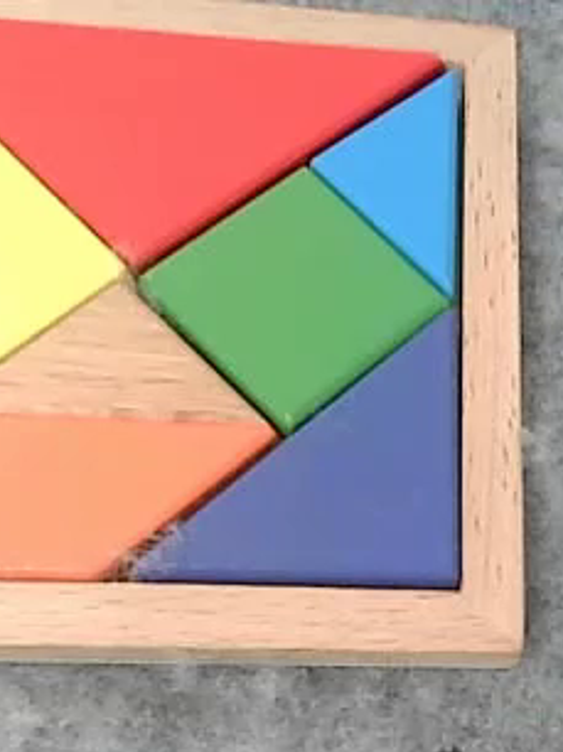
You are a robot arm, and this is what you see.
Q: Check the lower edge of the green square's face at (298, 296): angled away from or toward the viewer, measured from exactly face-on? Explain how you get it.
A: Normal (right, down, forward): (-0.10, -0.49, -0.87)
Result: Toward
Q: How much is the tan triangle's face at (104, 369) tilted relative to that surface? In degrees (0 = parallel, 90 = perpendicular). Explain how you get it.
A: Normal (right, down, forward): (-0.08, -0.49, -0.87)
Other normal: (-0.10, -0.49, -0.87)
Result: 1 degree
